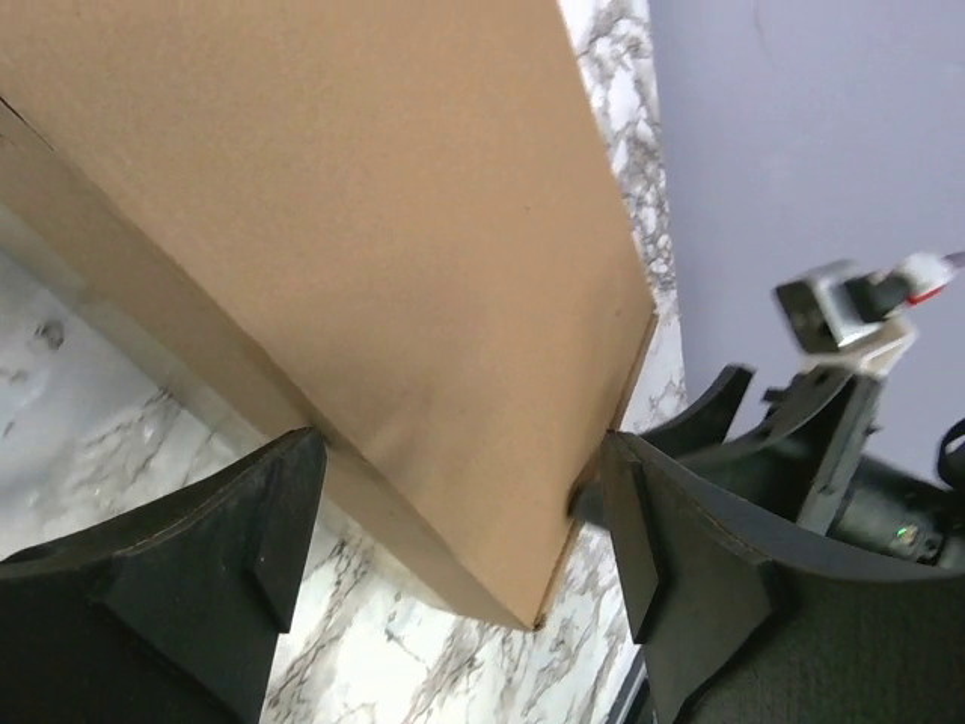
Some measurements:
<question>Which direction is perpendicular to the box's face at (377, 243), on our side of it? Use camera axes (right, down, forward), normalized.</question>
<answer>[0.82, 0.04, -0.58]</answer>
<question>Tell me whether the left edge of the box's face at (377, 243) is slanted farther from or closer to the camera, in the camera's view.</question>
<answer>Closer.</answer>
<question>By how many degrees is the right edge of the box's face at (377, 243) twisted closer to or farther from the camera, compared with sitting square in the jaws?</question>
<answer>Farther by 55°.</answer>
